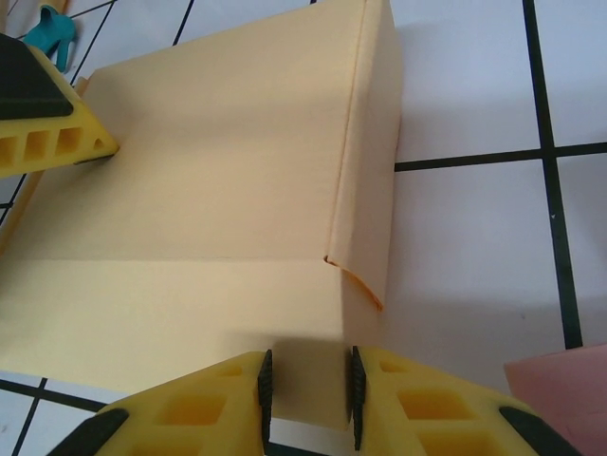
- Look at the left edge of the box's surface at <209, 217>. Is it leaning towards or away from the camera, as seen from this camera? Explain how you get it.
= Normal (right, down, forward): x=-0.40, y=-0.36, z=-0.84
Result: away from the camera
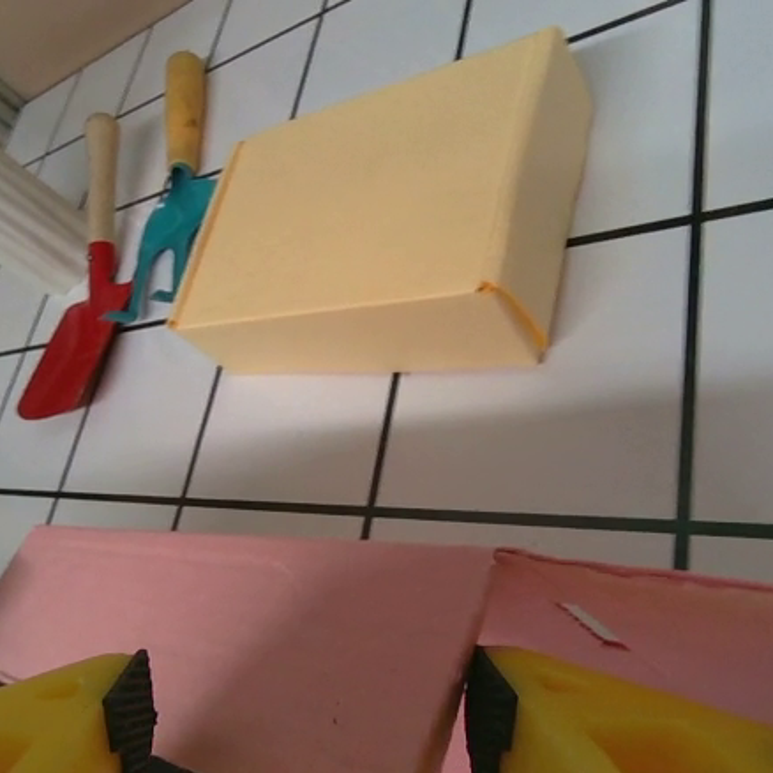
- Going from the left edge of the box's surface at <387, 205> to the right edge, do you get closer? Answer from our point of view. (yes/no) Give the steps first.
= Normal (right, down, forward): x=-0.51, y=-0.42, z=-0.75
Result: yes
